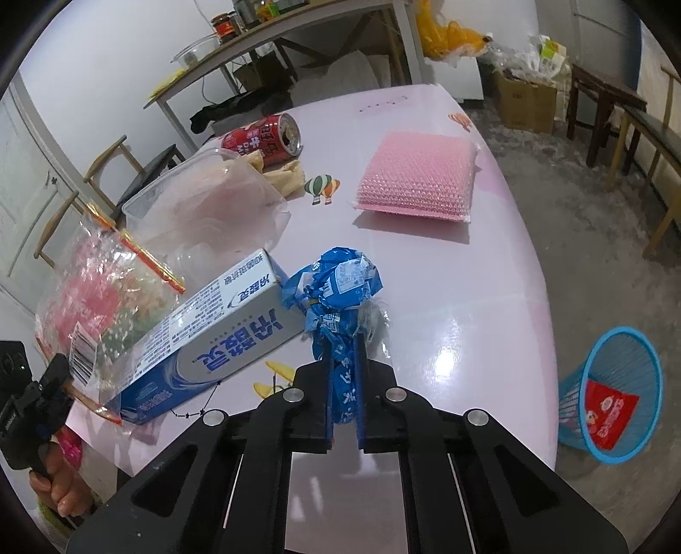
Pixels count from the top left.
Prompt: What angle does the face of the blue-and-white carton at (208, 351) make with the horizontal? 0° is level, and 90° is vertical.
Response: 82°

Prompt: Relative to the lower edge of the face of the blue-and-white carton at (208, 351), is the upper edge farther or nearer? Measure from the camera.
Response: Nearer

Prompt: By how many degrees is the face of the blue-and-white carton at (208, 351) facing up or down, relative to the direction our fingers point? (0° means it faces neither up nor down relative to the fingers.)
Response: Down by 25°

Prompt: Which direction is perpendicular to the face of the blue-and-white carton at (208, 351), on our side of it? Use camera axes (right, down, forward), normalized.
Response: [0.38, 0.58, -0.72]

